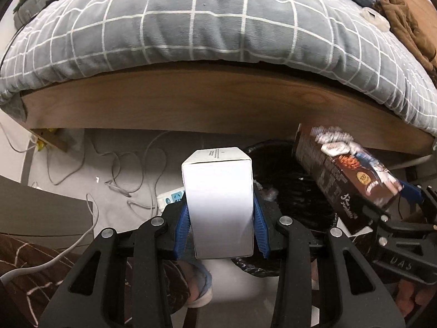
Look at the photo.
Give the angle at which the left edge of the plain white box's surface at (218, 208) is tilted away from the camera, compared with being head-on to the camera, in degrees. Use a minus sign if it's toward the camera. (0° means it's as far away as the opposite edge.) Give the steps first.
Normal (right, down, forward): x=0.01, y=0.14, z=-0.99
Result: -1
